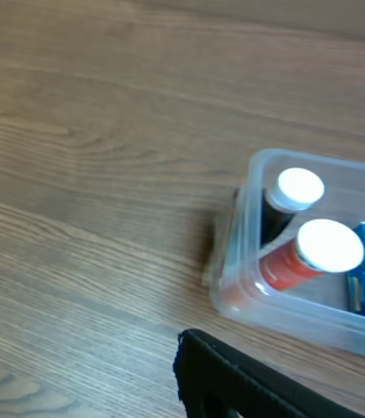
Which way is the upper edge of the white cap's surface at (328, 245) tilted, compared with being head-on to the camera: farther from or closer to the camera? farther
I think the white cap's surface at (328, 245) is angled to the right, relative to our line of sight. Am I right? yes
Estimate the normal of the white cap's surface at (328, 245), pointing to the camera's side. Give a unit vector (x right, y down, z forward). x=0.25, y=-0.35, z=-0.90
